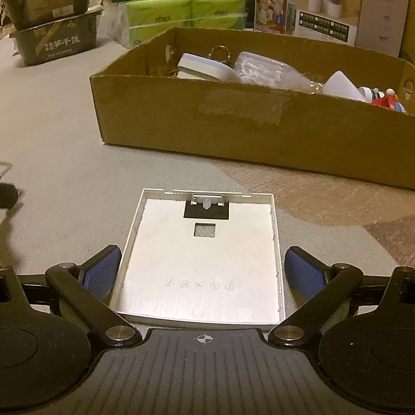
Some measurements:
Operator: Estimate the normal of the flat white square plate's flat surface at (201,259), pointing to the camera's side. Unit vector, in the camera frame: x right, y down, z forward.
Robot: (0.00, -0.67, -0.74)
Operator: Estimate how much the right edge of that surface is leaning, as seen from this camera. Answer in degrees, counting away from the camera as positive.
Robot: -1
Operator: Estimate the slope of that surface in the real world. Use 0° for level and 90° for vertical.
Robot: 2 degrees
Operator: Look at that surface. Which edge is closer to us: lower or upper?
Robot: Lower
